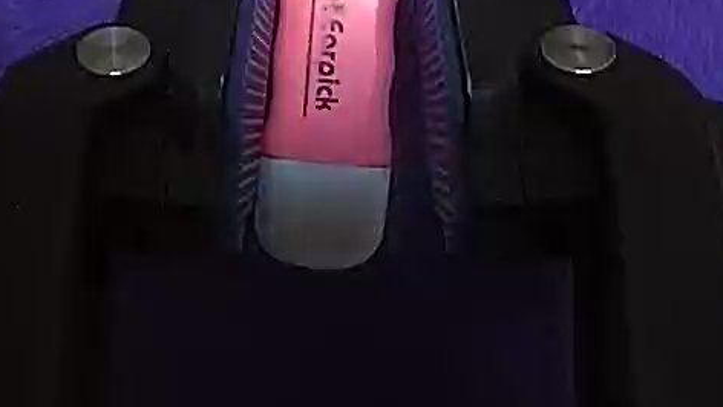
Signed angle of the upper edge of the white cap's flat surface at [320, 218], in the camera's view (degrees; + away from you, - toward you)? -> -12
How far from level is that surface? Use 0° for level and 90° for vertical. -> 12°
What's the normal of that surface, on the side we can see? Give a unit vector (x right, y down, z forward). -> [0.03, 0.19, -0.98]
